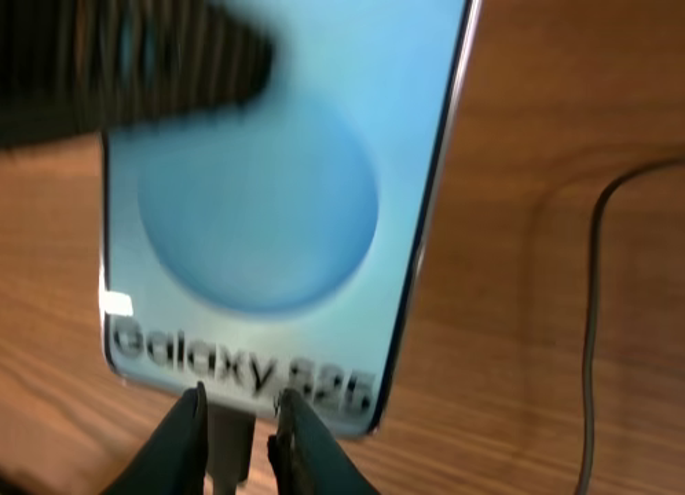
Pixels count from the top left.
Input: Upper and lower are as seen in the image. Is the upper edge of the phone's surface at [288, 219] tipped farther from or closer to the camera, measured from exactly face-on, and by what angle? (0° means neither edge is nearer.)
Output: Closer to the camera by 8°
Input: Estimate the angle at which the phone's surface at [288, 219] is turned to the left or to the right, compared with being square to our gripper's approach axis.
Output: To the left by 16°
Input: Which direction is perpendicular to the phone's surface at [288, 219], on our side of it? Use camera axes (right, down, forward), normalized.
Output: [-0.06, 0.20, -0.98]
